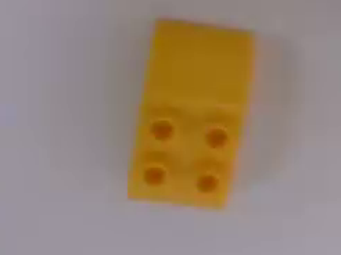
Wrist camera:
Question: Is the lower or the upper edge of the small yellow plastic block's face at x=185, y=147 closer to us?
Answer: the upper edge

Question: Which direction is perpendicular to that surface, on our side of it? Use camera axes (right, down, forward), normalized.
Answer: x=-0.09, y=0.49, z=-0.87

